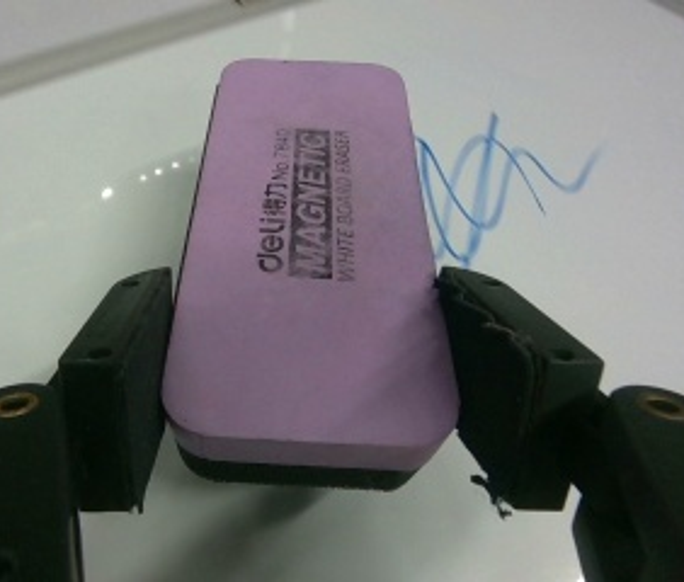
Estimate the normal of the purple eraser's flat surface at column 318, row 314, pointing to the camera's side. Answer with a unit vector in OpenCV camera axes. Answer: x=0.18, y=-0.53, z=-0.83
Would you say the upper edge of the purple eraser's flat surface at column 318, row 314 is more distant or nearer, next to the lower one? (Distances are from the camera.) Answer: more distant
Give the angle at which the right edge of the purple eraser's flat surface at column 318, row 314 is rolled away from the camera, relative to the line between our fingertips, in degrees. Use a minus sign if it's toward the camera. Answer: 3
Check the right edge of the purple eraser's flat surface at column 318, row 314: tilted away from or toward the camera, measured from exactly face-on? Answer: away from the camera
